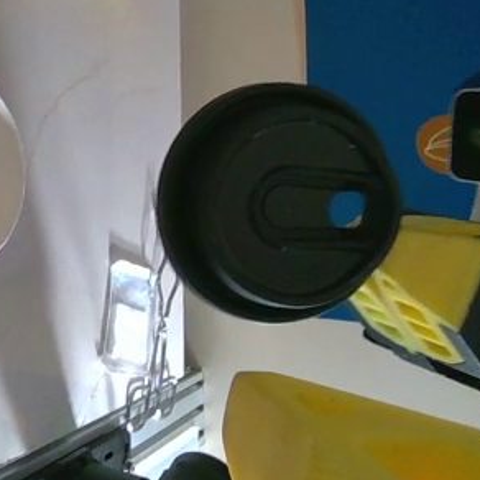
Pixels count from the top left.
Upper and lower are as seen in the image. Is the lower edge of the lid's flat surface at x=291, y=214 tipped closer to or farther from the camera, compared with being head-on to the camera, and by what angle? Farther by 1 degree
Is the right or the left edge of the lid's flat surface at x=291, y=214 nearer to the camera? Left
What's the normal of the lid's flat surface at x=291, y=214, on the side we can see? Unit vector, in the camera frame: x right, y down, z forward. (0.47, 0.05, -0.88)
